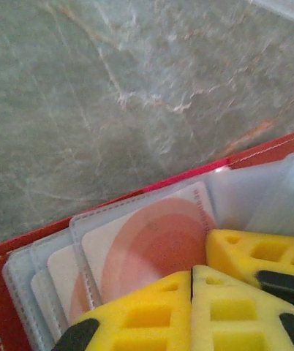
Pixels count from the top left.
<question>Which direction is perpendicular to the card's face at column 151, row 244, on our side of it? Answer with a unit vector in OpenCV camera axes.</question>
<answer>[0.45, -0.14, -0.88]</answer>
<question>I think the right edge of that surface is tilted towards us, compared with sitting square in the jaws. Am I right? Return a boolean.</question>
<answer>false</answer>
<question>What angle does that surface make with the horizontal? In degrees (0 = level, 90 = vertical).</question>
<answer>3 deg</answer>
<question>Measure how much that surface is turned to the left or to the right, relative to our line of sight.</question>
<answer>28 deg right</answer>
